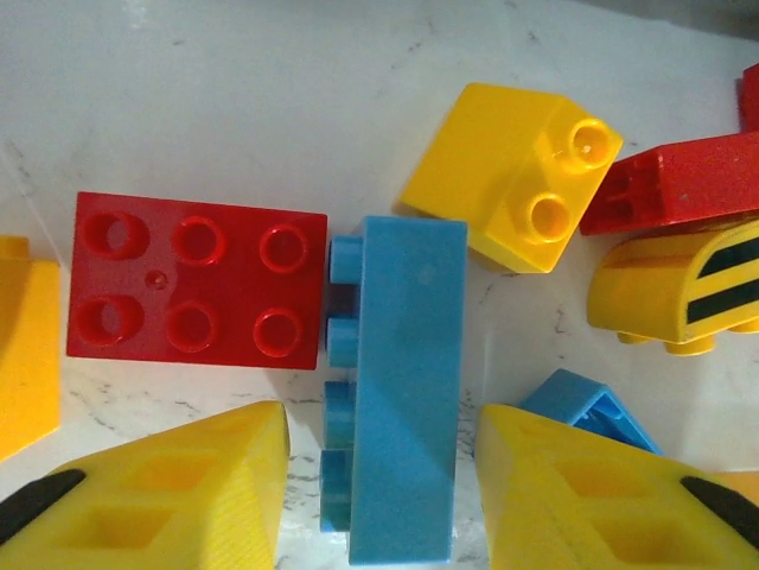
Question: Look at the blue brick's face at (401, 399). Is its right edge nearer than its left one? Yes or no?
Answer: no

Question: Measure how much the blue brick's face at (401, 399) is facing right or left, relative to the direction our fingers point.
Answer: right by 9°

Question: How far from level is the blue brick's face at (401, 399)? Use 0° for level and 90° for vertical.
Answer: 1°

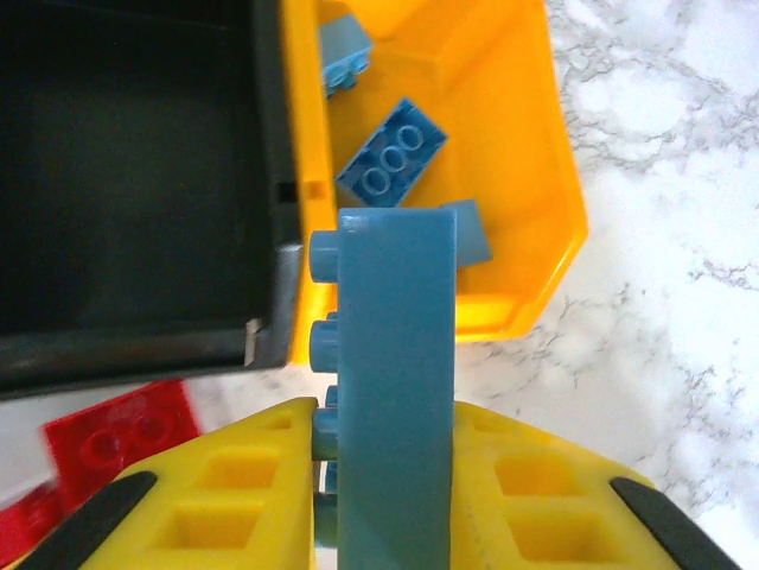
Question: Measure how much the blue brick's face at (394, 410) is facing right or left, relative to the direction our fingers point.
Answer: left by 2°

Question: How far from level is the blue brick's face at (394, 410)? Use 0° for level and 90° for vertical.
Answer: 28°

